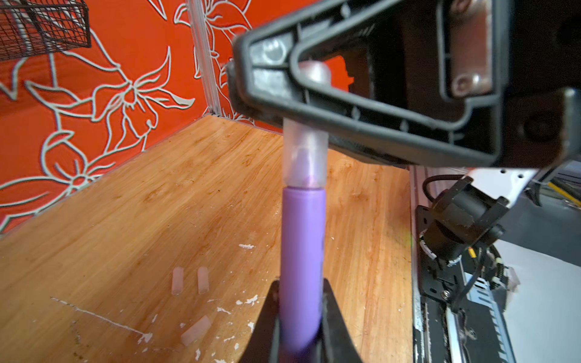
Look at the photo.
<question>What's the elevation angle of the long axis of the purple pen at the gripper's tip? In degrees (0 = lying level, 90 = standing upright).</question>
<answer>51 degrees</answer>
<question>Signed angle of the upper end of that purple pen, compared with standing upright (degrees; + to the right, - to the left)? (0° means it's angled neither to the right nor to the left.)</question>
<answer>-7</answer>
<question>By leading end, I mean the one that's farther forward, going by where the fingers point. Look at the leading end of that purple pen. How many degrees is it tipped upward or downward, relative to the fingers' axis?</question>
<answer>up by 65 degrees</answer>
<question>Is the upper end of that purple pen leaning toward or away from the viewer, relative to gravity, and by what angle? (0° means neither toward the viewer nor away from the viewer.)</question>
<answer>away by 39 degrees</answer>
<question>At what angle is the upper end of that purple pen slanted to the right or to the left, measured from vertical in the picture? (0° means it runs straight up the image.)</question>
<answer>right by 1 degree</answer>
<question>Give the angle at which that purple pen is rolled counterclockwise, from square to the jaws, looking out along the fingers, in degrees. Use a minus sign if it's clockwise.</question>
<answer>-2</answer>
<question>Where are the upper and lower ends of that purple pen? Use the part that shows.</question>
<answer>(305,119) and (300,355)</answer>
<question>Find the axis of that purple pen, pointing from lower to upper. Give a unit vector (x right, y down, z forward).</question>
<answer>x=0.02, y=-1.00, z=-0.05</answer>
